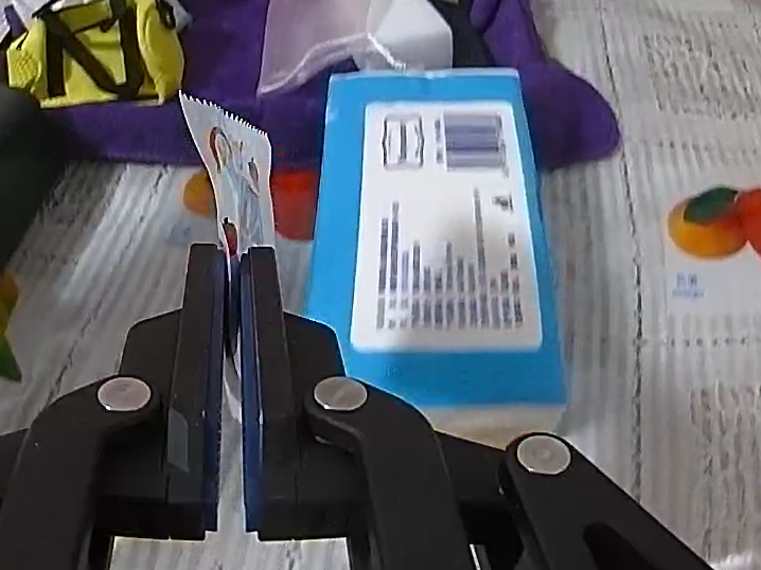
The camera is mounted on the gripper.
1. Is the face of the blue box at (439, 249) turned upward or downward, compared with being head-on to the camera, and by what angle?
33 degrees upward.
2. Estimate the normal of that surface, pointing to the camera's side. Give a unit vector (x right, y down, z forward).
x=-0.01, y=-0.51, z=-0.86
